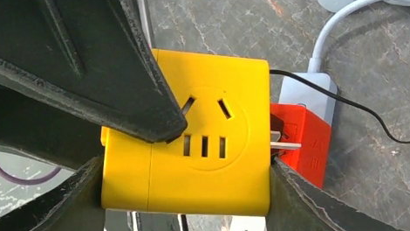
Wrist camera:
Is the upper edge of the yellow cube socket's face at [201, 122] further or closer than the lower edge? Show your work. Normal (right, down, forward): x=0.19, y=-0.19, z=-0.96
Result: further
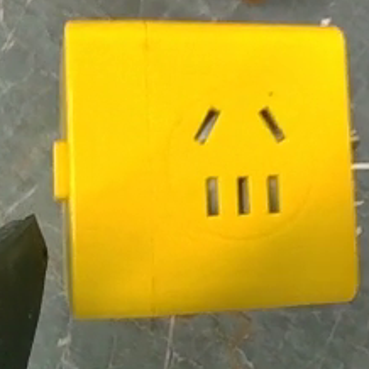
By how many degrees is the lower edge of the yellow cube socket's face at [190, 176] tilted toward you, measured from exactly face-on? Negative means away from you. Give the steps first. Normal (right, down, forward): x=0.18, y=-0.06, z=-0.98
Result: 4
